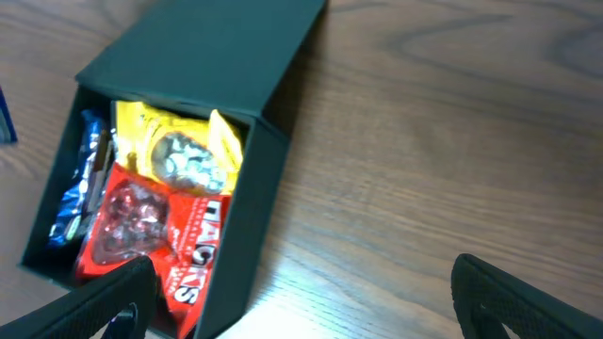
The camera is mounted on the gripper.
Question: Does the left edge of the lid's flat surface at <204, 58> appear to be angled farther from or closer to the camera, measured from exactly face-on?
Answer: Farther

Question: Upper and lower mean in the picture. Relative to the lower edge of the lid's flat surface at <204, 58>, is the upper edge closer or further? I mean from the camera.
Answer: Further

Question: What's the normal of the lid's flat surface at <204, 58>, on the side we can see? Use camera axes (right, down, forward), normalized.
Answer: (-0.13, -0.56, -0.82)

